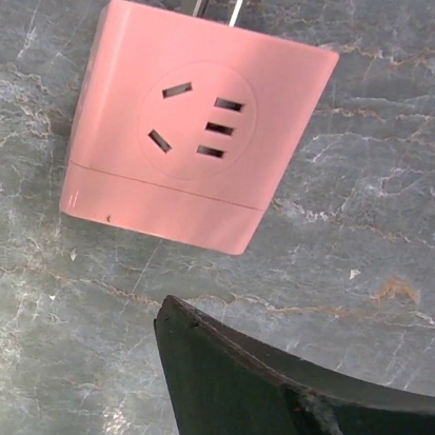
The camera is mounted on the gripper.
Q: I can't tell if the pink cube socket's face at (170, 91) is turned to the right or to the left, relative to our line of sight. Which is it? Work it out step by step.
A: Normal (right, down, forward): (0.26, 0.36, -0.90)
Result: to the right
